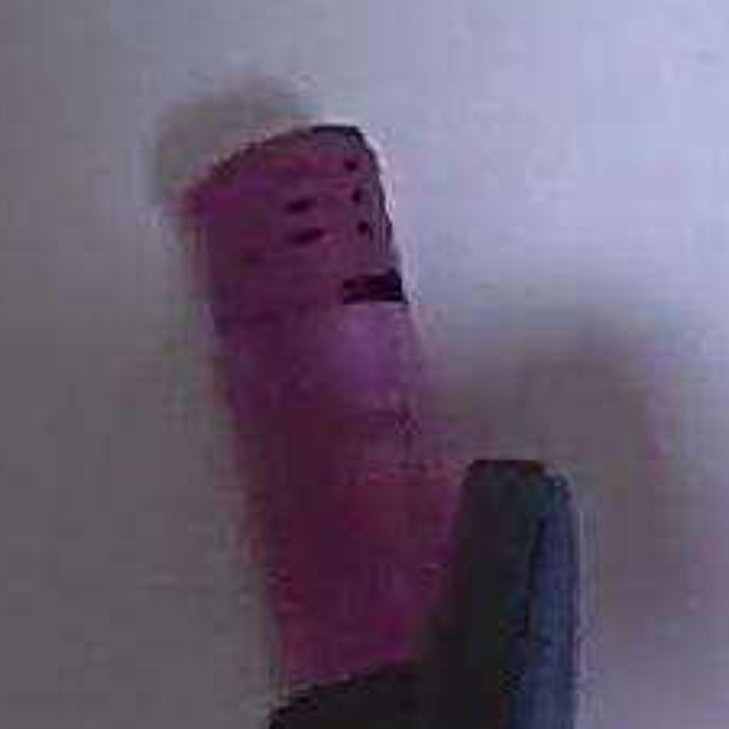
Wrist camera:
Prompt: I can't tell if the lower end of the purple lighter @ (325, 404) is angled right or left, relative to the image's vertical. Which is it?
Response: Right

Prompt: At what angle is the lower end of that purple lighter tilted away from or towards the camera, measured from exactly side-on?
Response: Towards by 7 degrees

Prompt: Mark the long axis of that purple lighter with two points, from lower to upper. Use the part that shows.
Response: (377, 678) and (278, 129)

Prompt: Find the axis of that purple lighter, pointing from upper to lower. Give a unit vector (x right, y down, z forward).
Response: [0.17, 0.98, -0.13]

